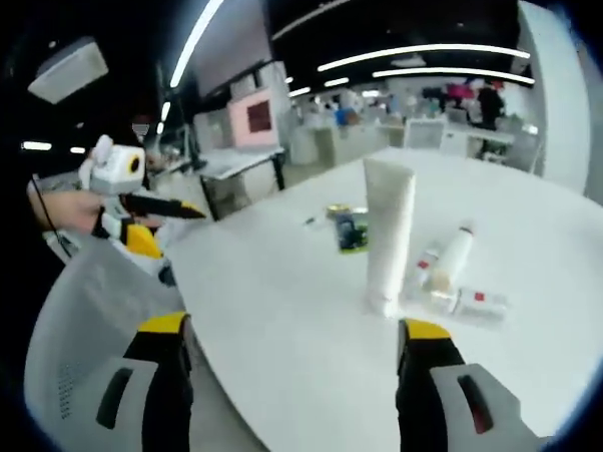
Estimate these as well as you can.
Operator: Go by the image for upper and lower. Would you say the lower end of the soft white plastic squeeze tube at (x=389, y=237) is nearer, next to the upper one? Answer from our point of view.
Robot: No.
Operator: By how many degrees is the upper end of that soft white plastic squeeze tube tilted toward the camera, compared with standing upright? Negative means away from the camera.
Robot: -2
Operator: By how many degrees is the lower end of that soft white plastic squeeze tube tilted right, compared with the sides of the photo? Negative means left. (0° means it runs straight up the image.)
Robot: -4
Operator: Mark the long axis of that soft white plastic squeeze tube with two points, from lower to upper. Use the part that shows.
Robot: (x=380, y=315) and (x=390, y=158)
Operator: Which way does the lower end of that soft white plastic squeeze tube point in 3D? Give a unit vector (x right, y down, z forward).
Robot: (0.15, 0.88, 0.45)
